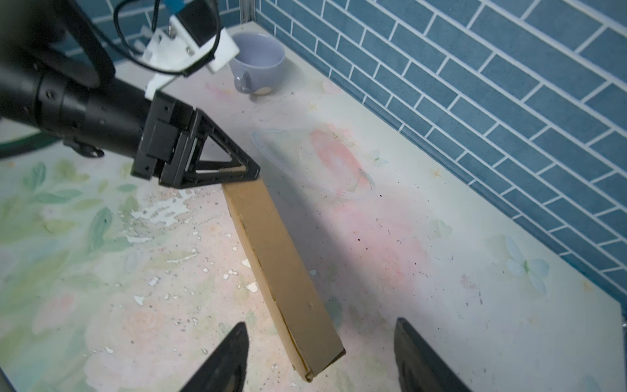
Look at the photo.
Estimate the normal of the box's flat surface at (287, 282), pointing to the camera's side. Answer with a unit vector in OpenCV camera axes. x=0.30, y=-0.56, z=-0.78
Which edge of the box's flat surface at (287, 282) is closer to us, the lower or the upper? The lower edge
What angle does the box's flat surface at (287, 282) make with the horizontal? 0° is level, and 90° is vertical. 7 degrees
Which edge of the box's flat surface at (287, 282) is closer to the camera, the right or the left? The left edge
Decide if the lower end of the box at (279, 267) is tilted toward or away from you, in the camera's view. Toward
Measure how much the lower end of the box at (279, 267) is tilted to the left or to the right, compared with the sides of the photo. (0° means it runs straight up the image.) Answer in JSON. {"direction": "right", "degrees": 25}
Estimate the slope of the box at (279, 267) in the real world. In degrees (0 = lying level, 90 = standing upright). 1 degree
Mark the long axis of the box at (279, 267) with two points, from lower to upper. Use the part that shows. (326, 369) and (238, 177)
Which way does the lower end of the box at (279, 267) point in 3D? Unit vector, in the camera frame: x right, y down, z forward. x=0.49, y=0.79, z=-0.38
